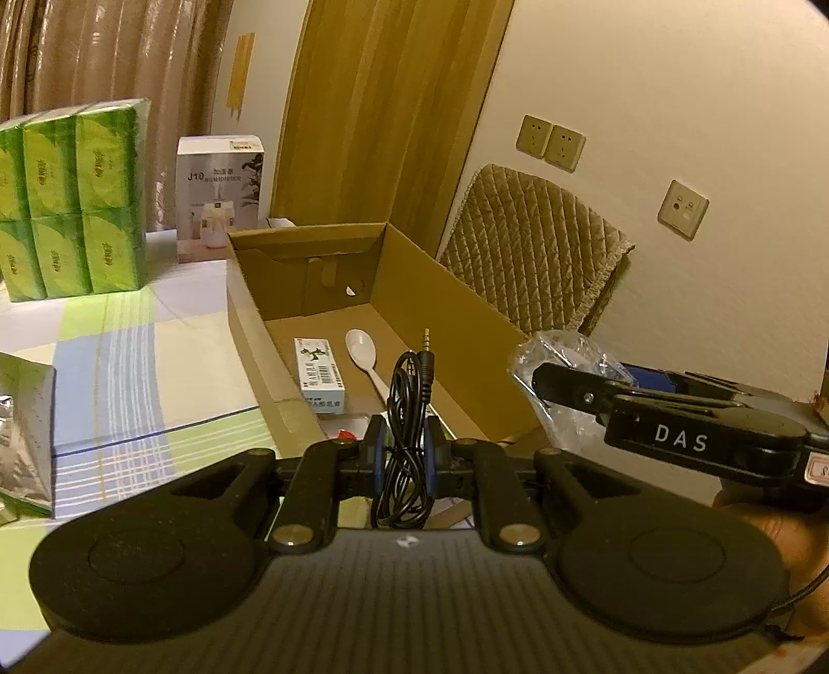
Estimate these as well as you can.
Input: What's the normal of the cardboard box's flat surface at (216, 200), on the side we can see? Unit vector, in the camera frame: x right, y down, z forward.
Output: (0.47, 0.61, -0.63)
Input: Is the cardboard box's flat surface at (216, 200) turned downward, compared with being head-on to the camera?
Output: yes
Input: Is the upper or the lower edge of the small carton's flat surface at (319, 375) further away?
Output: the upper edge
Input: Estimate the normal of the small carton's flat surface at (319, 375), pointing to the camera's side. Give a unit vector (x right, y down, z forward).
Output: (0.15, -0.94, -0.32)
